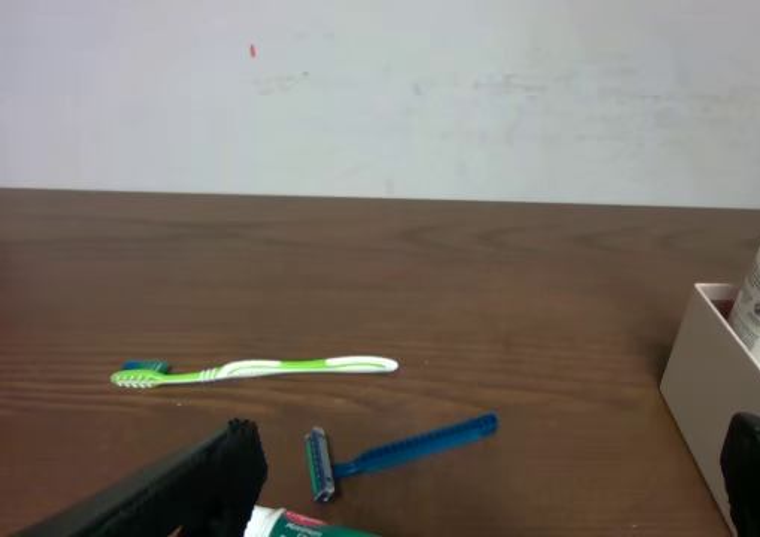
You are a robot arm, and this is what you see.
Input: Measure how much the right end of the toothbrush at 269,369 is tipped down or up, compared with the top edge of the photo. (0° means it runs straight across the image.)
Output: 4 degrees up
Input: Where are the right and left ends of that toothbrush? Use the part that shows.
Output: 397,361 and 111,379
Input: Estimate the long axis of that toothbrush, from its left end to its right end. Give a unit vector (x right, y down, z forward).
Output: [1.00, -0.03, -0.03]
